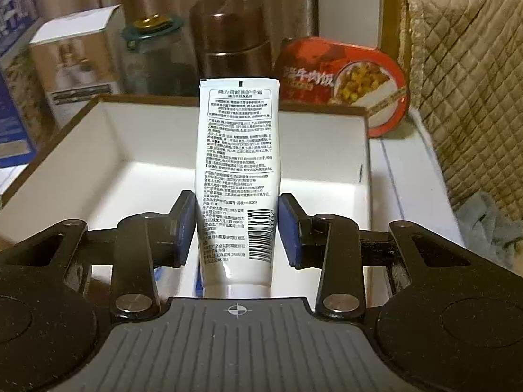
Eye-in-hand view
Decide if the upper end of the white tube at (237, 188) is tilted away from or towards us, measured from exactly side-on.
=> Away
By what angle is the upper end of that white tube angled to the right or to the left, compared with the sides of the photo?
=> 2 deg left
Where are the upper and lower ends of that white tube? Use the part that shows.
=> (234, 78) and (241, 298)
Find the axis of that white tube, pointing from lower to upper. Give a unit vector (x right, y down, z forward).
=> x=-0.06, y=-0.96, z=0.29
